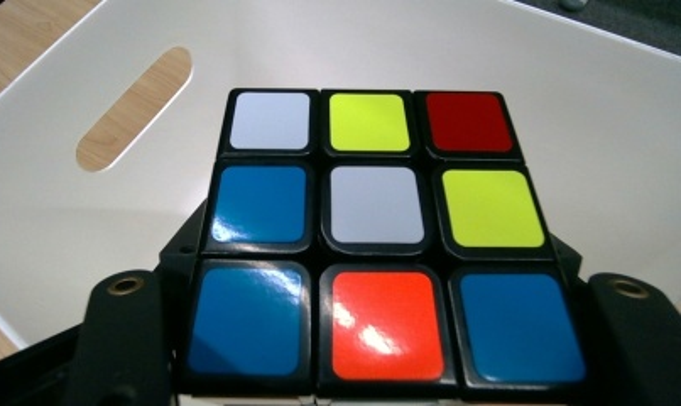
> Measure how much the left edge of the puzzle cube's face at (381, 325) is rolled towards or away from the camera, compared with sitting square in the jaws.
Away by 1°
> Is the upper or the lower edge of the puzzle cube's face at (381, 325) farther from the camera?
Upper
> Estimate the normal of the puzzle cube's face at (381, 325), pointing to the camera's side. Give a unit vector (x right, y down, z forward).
(0.04, -0.50, -0.86)
